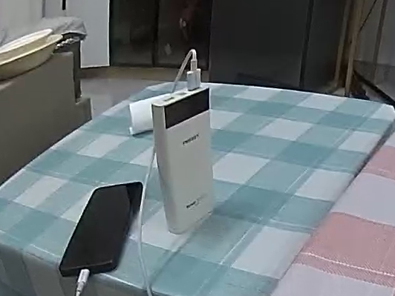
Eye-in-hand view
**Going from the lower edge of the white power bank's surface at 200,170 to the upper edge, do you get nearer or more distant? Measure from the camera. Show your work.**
Normal (right, down, forward): (0.64, 0.21, -0.74)
Result: nearer

